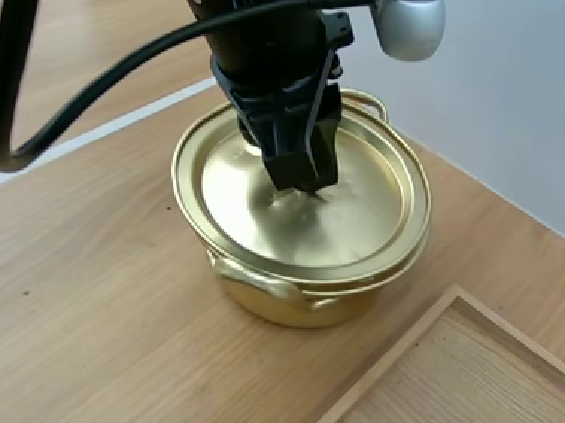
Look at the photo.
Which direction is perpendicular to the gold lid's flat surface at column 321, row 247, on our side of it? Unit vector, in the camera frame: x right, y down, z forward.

x=0.11, y=-0.69, z=-0.71

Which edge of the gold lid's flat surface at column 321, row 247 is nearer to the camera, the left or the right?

The left edge

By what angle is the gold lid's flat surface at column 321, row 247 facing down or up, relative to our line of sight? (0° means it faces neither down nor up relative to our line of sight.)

Up by 41°

